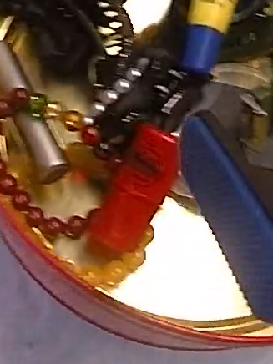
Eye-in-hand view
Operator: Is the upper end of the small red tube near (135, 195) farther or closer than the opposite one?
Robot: Closer
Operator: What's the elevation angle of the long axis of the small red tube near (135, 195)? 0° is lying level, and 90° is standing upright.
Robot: 32°
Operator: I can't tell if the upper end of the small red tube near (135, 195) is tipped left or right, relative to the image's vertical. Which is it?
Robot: Right
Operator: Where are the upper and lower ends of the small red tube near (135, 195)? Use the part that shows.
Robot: (163, 129) and (103, 259)
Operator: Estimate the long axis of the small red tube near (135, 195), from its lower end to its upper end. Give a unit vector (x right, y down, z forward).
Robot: (0.38, -0.90, -0.21)
